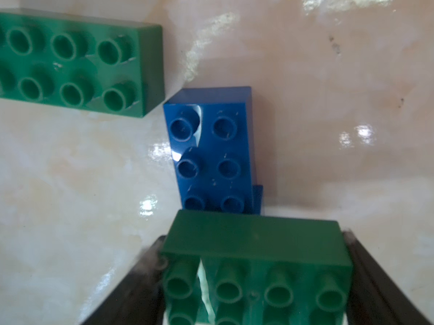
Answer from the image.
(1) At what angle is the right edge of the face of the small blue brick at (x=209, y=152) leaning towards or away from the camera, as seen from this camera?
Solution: towards the camera by 14 deg
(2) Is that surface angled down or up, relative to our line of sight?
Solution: down
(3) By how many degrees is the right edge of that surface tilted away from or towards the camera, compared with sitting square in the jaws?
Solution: towards the camera by 4 deg
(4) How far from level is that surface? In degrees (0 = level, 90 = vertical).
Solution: 3 deg
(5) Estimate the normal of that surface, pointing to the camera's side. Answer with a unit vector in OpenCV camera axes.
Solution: [-0.19, 0.47, -0.86]
